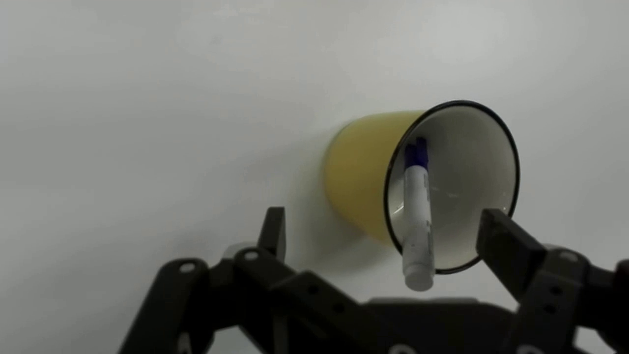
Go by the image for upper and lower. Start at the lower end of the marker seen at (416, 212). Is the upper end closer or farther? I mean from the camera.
farther

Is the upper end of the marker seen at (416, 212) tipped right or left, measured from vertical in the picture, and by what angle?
1° left

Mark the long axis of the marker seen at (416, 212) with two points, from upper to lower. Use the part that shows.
(415, 138) and (418, 290)

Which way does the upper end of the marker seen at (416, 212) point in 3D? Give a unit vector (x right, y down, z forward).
[0.21, -0.56, 0.80]

